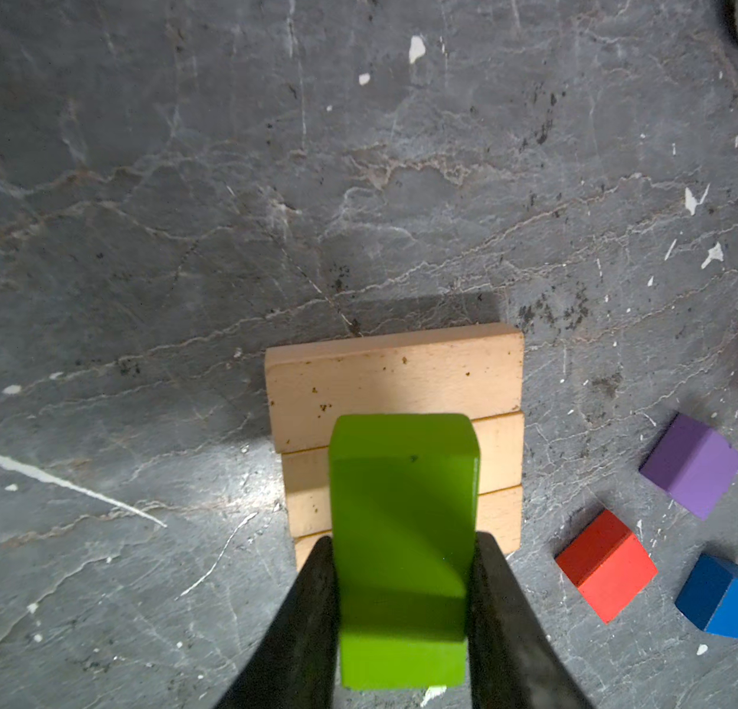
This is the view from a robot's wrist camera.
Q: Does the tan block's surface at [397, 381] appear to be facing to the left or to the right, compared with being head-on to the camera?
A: Right
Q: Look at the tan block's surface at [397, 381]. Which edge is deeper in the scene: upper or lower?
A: The lower edge
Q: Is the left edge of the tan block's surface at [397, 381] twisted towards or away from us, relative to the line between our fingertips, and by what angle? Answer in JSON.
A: {"direction": "towards", "degrees": 16}
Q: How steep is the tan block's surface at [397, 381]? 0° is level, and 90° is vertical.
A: 0 deg
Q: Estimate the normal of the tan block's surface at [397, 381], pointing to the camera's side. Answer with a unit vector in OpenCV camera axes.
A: x=0.20, y=0.28, z=-0.94
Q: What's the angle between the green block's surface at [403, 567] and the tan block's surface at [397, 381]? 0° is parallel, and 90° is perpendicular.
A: 16 deg
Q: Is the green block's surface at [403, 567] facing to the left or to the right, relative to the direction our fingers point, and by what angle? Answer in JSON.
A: {"direction": "none", "degrees": 0}
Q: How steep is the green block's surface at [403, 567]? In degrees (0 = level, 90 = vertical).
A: 16 deg
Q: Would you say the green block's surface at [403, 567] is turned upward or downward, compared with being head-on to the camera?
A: Down
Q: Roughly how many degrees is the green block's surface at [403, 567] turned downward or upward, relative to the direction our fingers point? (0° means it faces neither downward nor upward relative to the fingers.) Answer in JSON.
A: {"direction": "up", "degrees": 12}
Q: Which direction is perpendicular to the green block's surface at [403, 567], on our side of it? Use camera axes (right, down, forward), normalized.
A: x=-0.08, y=0.30, z=-0.95
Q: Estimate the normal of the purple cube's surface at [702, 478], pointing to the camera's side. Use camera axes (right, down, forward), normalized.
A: x=0.20, y=0.27, z=-0.94
